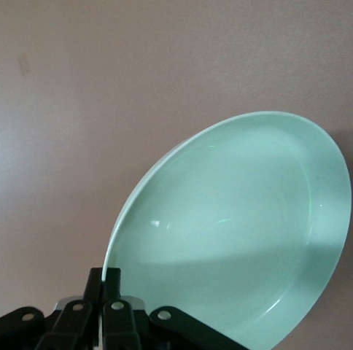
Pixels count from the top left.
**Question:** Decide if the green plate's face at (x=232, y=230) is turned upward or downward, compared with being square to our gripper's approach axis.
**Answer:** down

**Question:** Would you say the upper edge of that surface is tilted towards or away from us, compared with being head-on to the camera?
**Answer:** towards

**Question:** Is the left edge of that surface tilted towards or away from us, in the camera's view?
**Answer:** towards

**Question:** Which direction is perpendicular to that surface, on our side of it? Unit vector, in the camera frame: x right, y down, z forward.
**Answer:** [0.42, 0.30, -0.86]

